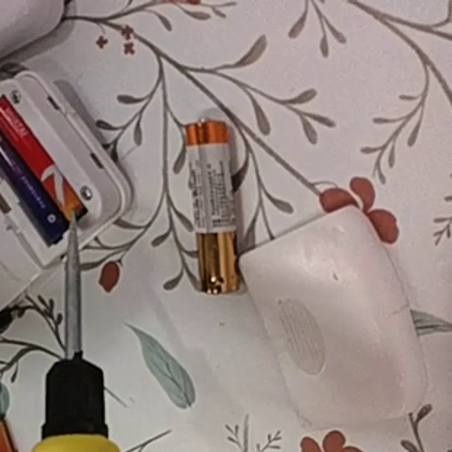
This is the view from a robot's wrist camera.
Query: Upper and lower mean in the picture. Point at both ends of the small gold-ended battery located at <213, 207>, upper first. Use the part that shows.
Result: <204, 121> and <219, 293>
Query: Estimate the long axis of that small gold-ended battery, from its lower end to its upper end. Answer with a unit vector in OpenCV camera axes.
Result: (-0.06, -0.99, -0.12)
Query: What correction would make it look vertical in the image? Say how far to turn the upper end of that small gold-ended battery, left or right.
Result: turn it 5 degrees right
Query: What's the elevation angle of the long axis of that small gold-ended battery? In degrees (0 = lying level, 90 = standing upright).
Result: 2 degrees
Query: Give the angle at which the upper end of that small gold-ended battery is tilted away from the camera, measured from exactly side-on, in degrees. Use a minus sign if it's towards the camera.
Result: -5
